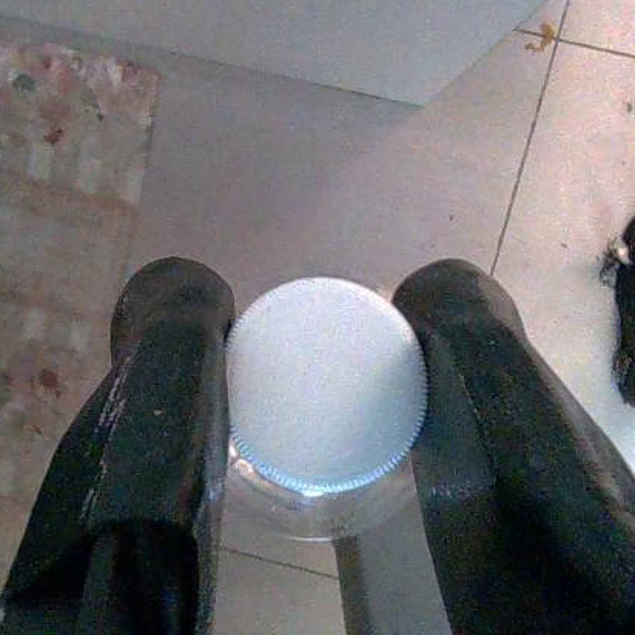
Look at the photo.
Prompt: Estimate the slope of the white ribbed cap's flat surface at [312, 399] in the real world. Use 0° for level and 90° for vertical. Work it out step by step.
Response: Normal (right, down, forward): (0.05, -0.12, -0.99)
Up: (0.02, 0.17, -0.99)
Result: 17°

